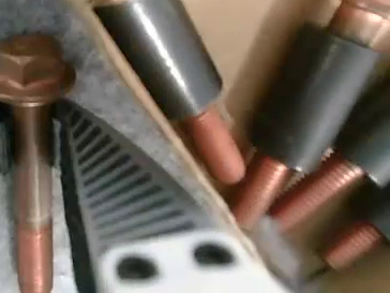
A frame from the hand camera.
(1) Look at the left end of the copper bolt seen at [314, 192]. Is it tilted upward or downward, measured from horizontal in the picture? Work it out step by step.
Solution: Ends: left [275, 222]; right [354, 161]
Result: down
